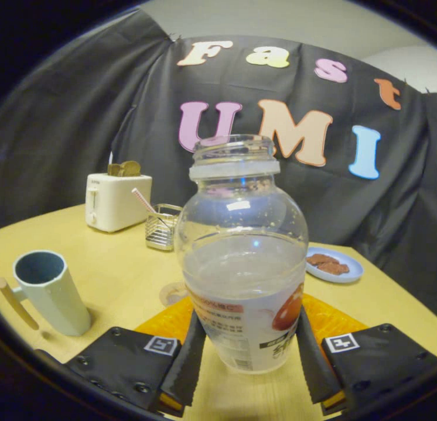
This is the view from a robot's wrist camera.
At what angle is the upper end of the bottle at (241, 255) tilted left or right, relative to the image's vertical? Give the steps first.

Ends: upper (229, 135); lower (259, 373)
Result: left by 7 deg

